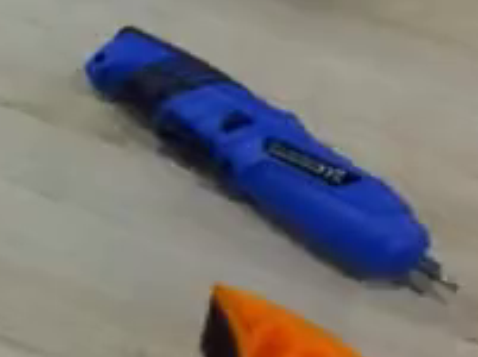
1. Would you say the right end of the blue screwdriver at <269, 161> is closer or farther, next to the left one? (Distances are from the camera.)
closer
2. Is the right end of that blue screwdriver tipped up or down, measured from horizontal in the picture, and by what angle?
36° down
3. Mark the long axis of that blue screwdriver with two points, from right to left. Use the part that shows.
<452, 292> and <102, 42>
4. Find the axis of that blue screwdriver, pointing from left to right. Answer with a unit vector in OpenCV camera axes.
[0.78, 0.60, -0.17]
